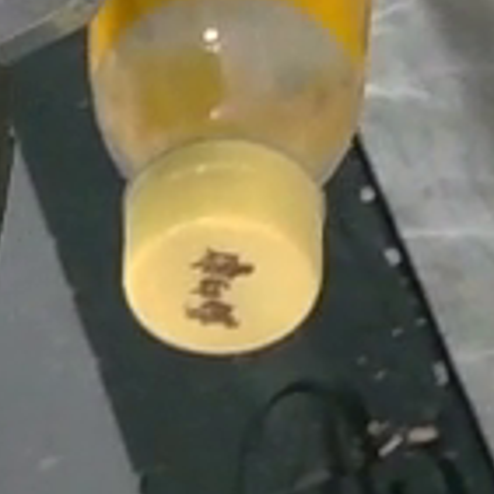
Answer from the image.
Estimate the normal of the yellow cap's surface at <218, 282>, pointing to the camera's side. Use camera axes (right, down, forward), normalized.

[-0.02, 0.60, -0.80]

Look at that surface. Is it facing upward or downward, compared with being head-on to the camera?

Down.

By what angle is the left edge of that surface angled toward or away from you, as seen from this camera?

2 degrees away.

